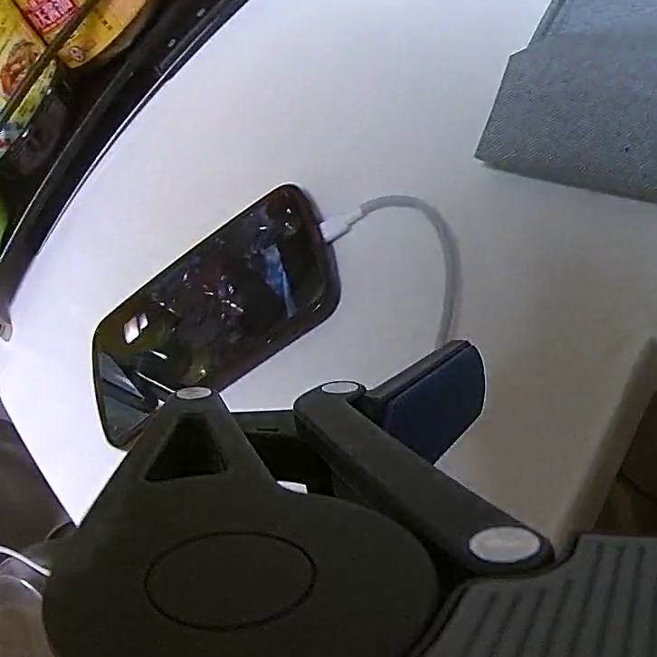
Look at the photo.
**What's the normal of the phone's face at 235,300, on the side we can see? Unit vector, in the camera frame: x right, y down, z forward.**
[-0.52, -0.31, -0.80]

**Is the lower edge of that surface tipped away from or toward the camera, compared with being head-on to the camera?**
Toward the camera.

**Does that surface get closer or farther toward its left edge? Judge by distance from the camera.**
Farther.

